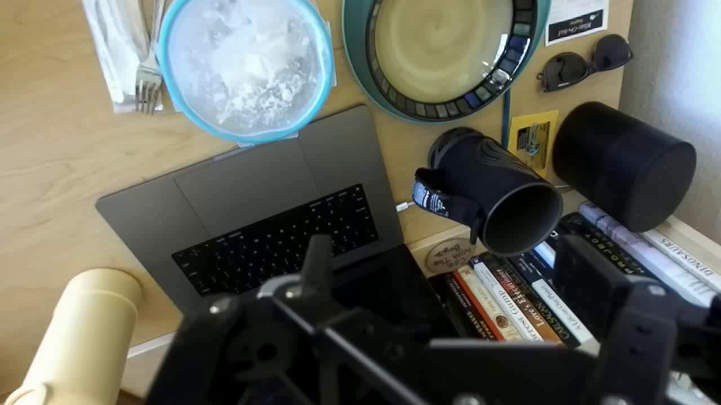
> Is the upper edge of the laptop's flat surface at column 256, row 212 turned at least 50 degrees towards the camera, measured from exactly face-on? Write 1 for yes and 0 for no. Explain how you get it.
Normal (right, down, forward): (0.27, 0.53, -0.80)
Result: 0
